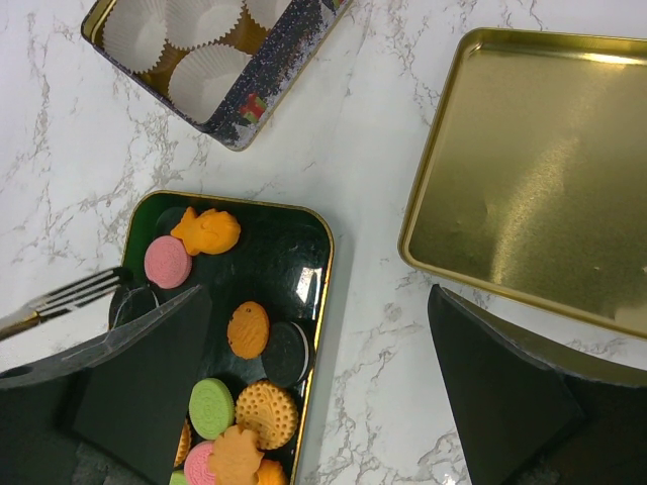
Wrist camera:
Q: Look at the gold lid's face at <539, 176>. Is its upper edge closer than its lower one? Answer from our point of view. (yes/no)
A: No
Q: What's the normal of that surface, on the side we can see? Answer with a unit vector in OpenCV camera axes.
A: x=-0.29, y=-0.13, z=-0.95
